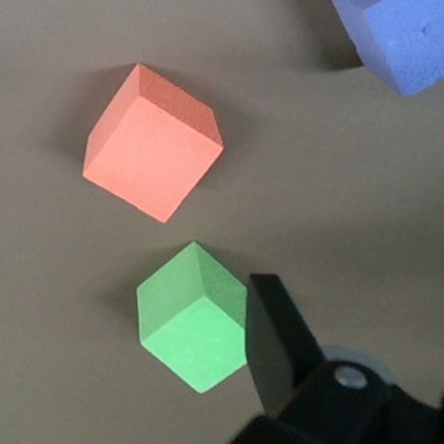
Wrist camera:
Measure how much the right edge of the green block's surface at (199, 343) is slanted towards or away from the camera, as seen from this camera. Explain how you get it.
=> Normal (right, down, forward): (0.11, 0.54, -0.83)
Result: 5 degrees away
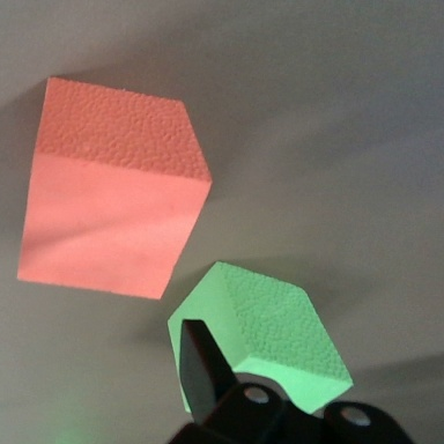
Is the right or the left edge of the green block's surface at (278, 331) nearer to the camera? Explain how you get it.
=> Normal (right, down, forward): (0.52, -0.70, -0.49)
Result: Left
